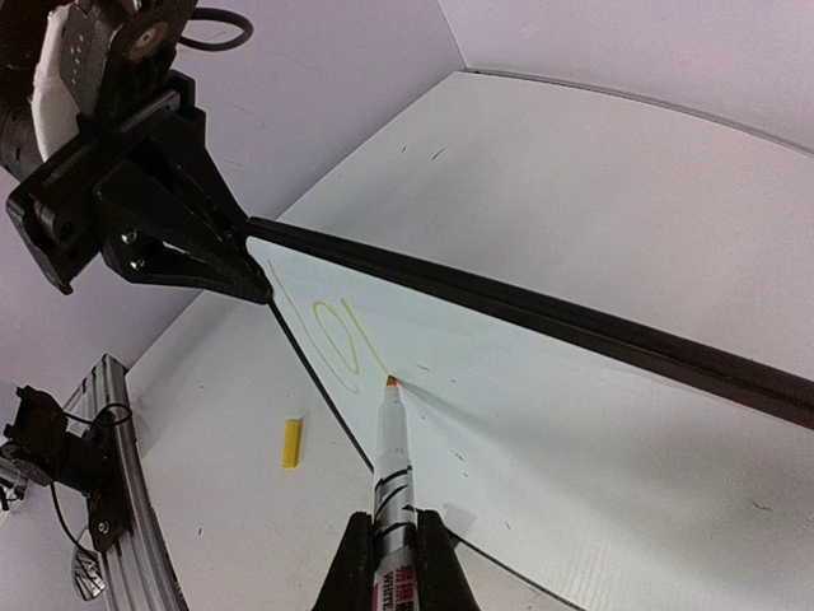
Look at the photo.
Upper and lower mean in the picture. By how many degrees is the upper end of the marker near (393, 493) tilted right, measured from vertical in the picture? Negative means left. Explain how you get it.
Ends: upper (392, 376); lower (394, 610)
Result: -1
